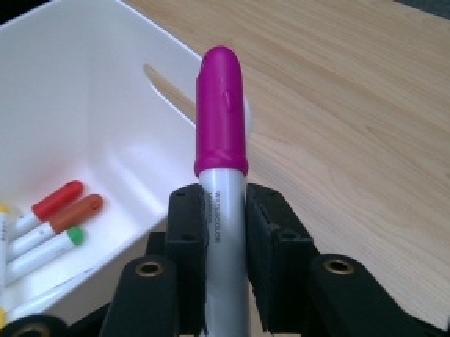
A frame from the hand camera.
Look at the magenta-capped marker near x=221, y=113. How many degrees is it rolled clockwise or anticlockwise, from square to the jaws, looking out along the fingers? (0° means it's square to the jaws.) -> 1 deg clockwise.
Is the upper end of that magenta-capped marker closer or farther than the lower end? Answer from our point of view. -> Farther.
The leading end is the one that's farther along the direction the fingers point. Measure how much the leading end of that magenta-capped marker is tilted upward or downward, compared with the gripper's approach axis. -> 55 deg upward.
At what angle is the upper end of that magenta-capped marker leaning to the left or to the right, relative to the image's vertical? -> 0 deg.
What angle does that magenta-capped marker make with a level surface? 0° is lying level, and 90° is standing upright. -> 14 deg.
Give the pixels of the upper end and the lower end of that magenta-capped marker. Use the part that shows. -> x=221, y=47 and x=221, y=175
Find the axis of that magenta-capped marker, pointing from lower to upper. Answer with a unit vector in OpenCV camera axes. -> x=-0.01, y=-0.94, z=0.35
